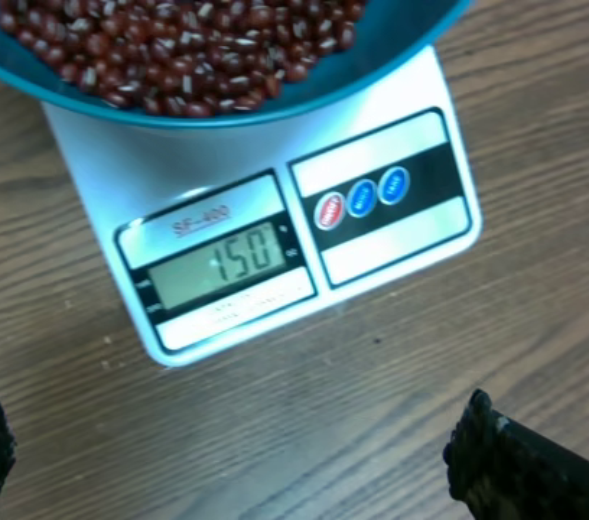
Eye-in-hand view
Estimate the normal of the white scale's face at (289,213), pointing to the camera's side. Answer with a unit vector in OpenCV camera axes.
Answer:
x=0.23, y=0.14, z=-0.96
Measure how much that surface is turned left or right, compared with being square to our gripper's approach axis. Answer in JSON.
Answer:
{"direction": "right", "degrees": 7}
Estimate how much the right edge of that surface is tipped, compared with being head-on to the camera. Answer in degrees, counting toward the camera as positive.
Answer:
-13
